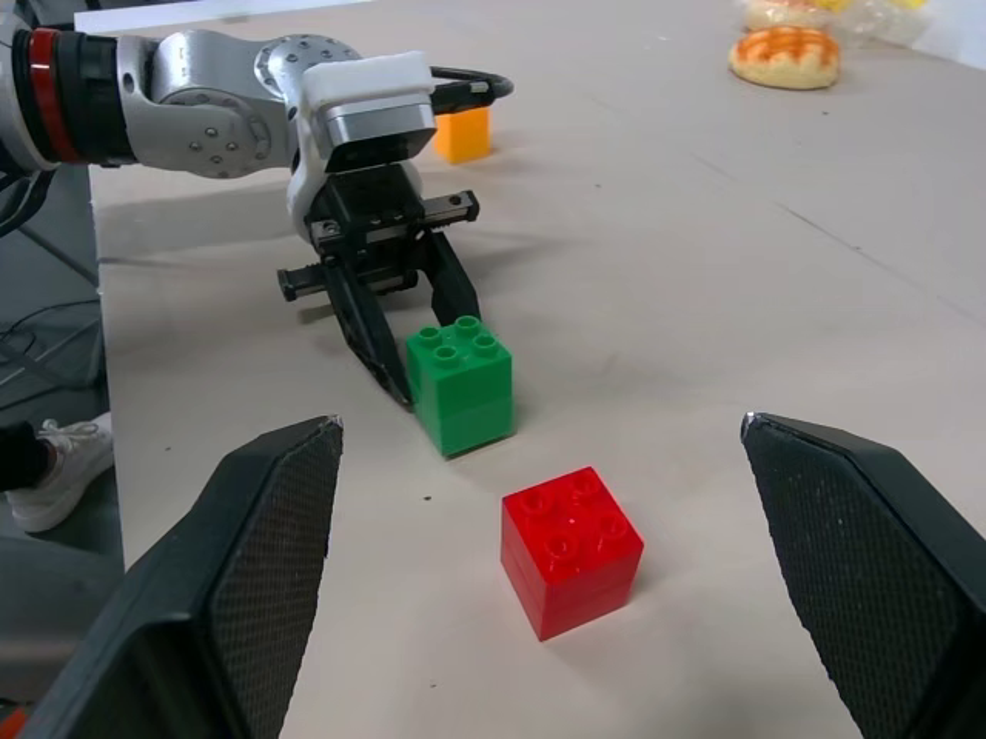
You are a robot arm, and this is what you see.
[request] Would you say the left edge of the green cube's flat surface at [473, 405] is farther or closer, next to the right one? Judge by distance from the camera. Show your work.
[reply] Normal (right, down, forward): [0.37, 0.58, -0.73]
Result: Closer.
